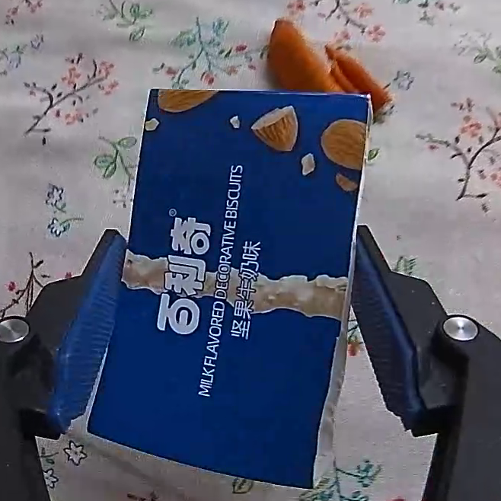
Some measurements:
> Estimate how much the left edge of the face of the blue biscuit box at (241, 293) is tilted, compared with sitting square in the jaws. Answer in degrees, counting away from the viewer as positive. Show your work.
Normal (right, down, forward): (-0.25, -0.06, -0.97)
Line between the fingertips: (1.00, 0.00, 0.03)
Result: 16
